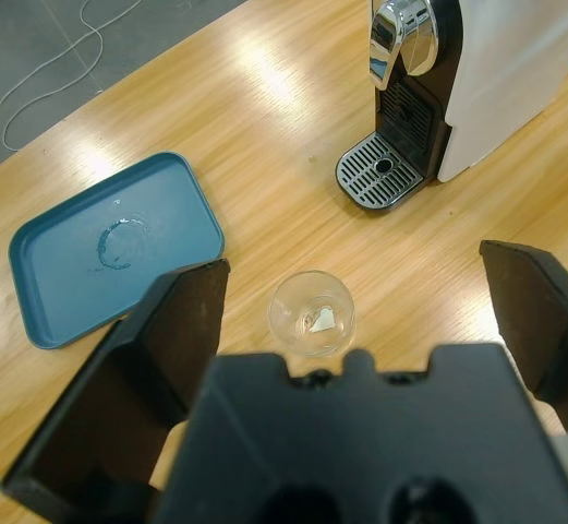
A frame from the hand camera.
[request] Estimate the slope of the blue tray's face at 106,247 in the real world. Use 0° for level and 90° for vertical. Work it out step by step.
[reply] Normal (right, down, forward): (-0.25, -0.31, -0.91)
Up: (-0.26, -0.32, -0.91)
Result: 0 degrees
